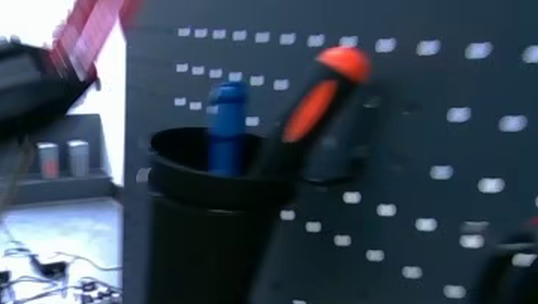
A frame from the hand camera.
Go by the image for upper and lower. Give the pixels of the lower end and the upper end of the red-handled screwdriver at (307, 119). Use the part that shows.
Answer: (264, 182) and (355, 48)
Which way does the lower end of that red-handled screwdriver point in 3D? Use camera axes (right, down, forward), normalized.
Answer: x=-0.53, y=0.83, z=0.18
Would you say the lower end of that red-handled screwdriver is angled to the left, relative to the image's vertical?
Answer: yes
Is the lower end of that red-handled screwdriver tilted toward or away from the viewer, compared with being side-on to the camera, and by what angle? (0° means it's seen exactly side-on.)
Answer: away by 7 degrees
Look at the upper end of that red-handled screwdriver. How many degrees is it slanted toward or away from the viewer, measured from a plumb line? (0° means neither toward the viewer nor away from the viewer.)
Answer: away by 1 degree
